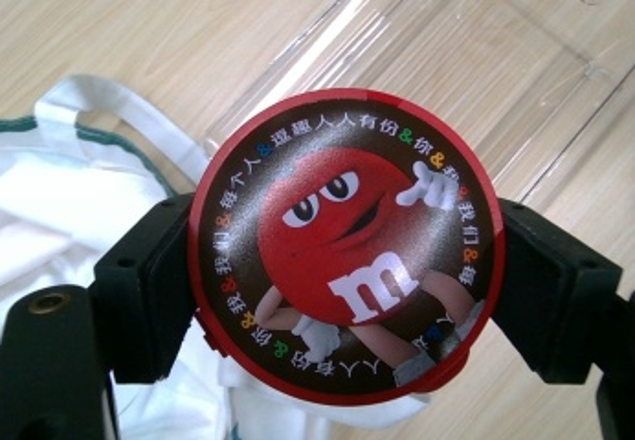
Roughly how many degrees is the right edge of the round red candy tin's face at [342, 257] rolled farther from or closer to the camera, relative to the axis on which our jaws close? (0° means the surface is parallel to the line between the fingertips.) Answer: 1 degree closer
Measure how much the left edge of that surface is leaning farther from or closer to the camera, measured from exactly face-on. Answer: 4 degrees closer
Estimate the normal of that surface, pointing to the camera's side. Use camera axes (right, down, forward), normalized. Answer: [0.00, 0.00, -1.00]
